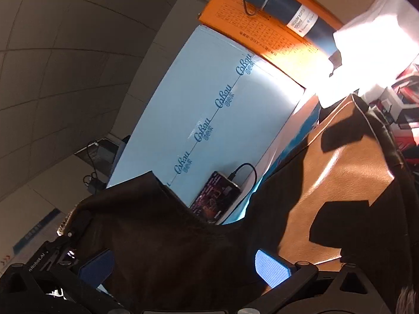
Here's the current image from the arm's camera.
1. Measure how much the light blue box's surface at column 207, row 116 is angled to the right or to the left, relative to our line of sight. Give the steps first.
Normal (right, down, forward): [-0.05, 0.16, -0.99]
Result: 3 deg to the left
